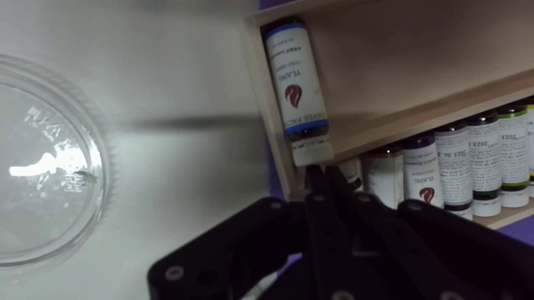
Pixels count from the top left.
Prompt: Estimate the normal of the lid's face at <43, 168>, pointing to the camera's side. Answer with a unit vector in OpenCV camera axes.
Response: [0.21, 0.22, -0.95]

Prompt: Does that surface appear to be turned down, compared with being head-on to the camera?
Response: Yes

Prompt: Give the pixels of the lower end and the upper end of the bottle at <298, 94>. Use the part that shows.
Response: <316, 163> and <279, 20>

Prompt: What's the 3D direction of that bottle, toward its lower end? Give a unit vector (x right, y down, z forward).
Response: [0.26, 0.97, 0.03]

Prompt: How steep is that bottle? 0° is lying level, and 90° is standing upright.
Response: 14 degrees

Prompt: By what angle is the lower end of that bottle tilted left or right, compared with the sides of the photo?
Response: Right by 15 degrees

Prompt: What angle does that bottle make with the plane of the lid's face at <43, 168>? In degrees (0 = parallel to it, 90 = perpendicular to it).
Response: 14 degrees

